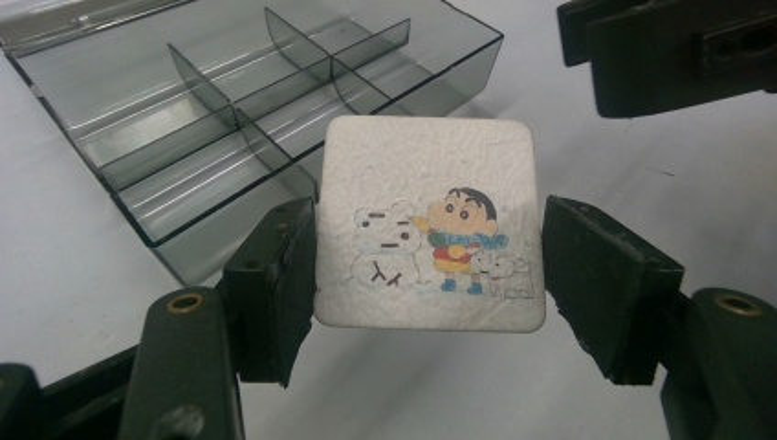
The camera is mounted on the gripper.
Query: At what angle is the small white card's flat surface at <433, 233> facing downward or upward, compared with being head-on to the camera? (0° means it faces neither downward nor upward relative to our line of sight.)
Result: 14° upward
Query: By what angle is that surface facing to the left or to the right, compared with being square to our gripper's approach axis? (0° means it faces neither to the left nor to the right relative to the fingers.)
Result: 0°
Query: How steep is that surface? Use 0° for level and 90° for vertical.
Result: 19°
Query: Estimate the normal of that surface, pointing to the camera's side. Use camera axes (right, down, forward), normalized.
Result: [0.00, -0.27, -0.96]
